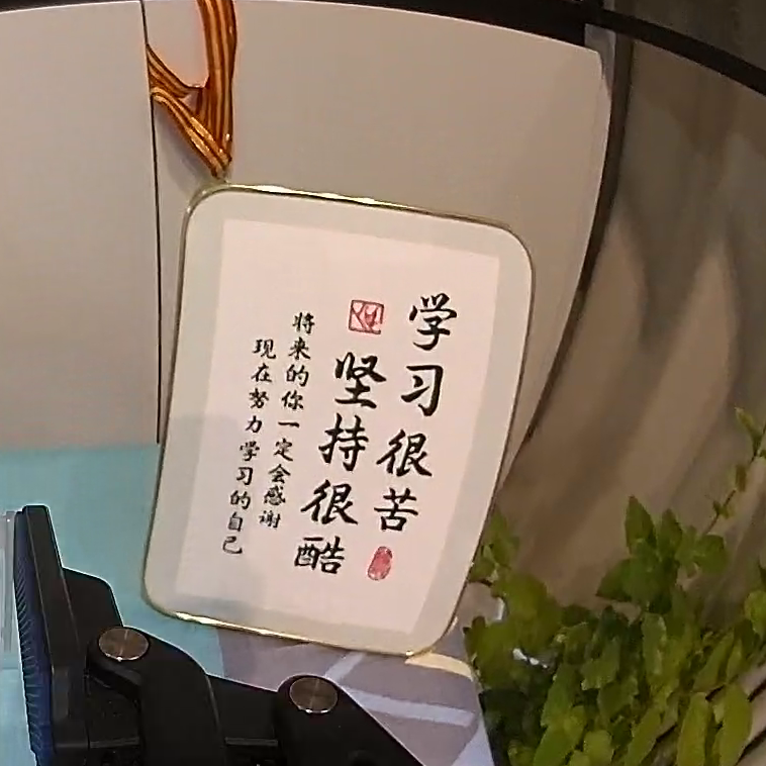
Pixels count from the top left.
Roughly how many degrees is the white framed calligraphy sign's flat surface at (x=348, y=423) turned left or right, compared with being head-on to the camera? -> right by 6°
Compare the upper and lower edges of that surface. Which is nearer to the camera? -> upper
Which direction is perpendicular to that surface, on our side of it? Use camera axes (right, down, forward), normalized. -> x=0.16, y=0.19, z=-0.97
